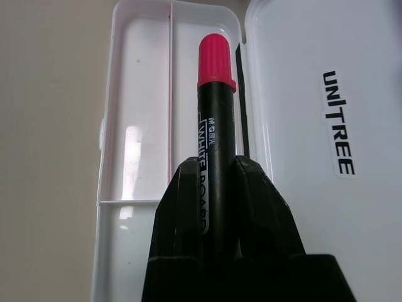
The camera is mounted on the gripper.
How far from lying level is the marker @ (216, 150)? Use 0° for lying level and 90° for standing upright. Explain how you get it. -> Ends: lower (218, 265); upper (215, 34)
Axis, upper to lower (right, down, forward): [0.00, 0.97, -0.25]
Up: [0.14, -0.26, -0.95]
Result: 1 deg
